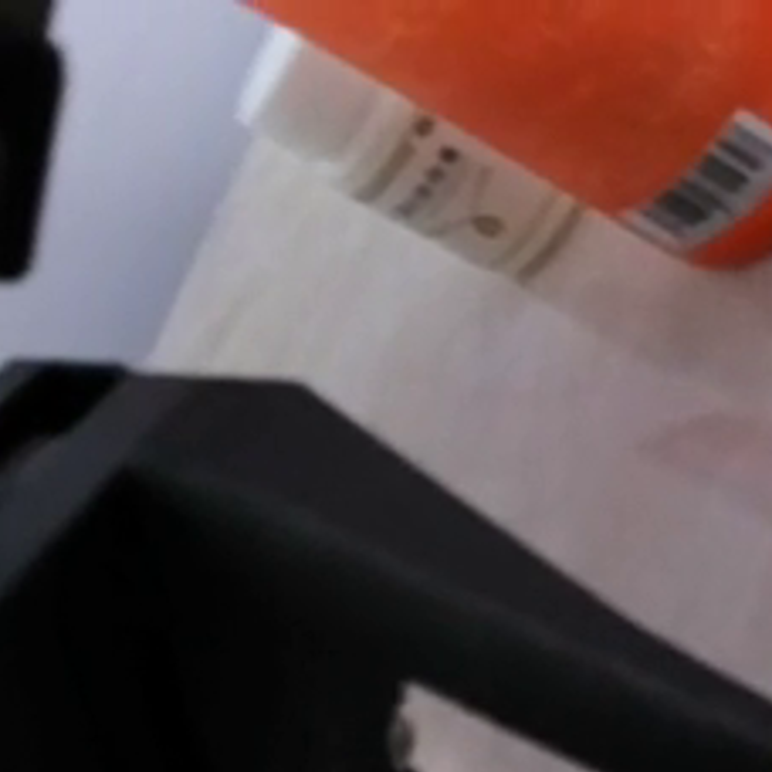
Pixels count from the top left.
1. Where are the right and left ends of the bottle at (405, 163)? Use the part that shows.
(554, 258) and (252, 68)
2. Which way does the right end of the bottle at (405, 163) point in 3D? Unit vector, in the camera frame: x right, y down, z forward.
x=0.84, y=0.47, z=0.28
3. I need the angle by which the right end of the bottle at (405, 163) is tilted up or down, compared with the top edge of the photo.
down by 32°
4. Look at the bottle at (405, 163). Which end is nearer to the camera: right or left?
left
